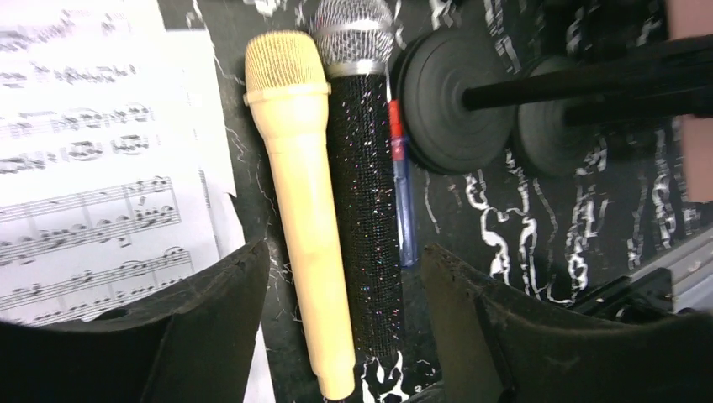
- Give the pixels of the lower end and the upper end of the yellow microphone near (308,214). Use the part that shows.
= (339,399) and (277,31)
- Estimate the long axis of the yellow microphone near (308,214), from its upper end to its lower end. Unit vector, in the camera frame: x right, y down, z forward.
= x=0.13, y=0.96, z=0.24
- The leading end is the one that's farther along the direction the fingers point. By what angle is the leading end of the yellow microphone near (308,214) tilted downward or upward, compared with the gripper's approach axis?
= Up by 54°.
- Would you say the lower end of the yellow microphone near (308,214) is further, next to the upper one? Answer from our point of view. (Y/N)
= Y
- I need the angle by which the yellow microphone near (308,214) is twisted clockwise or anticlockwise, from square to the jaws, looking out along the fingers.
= Anticlockwise by 9°.
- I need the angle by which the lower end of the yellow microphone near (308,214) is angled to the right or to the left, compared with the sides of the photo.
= Right by 10°.
